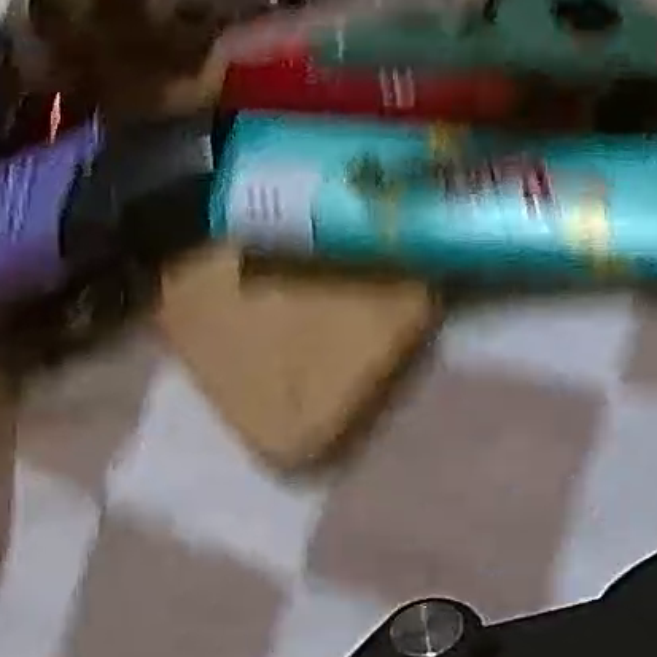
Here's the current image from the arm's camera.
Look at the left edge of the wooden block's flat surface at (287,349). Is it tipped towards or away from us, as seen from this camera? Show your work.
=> Normal (right, down, forward): (-0.46, -0.32, -0.83)
Result: Away.
